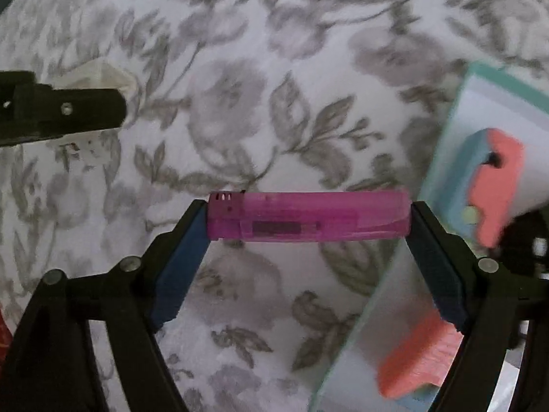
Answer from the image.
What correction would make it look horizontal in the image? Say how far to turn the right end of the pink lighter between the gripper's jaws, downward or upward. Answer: Turn it 1° down
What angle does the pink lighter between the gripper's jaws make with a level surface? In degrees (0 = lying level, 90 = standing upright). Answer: 4°
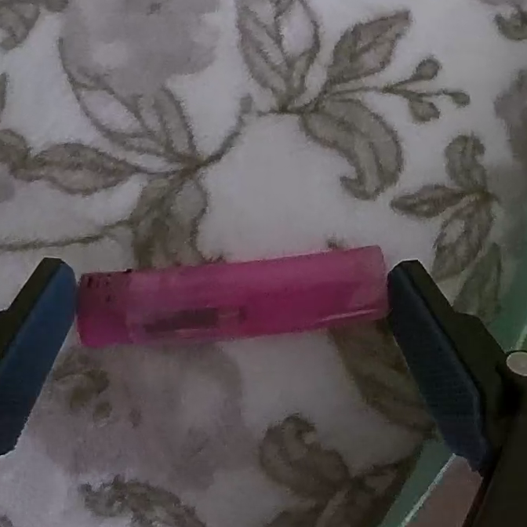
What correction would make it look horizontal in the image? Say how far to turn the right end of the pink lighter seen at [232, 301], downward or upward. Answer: Turn it 6° down
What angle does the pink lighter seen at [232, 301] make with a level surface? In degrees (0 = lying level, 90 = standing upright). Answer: 1°
